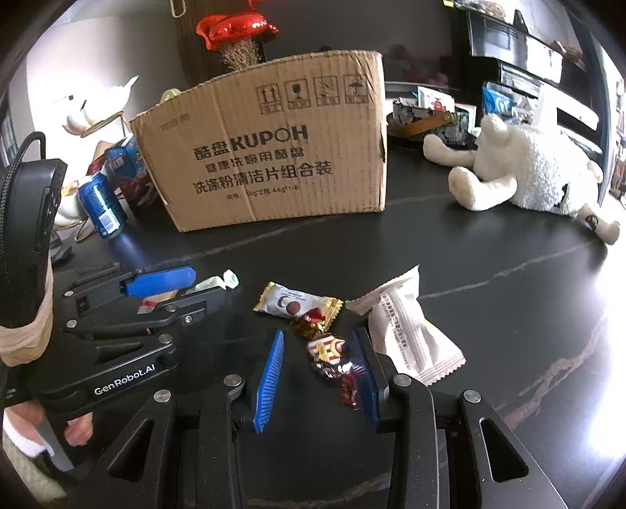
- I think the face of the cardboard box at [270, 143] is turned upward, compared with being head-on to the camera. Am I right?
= no
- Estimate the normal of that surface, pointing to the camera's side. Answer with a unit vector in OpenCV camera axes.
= [-0.06, 0.72, -0.69]
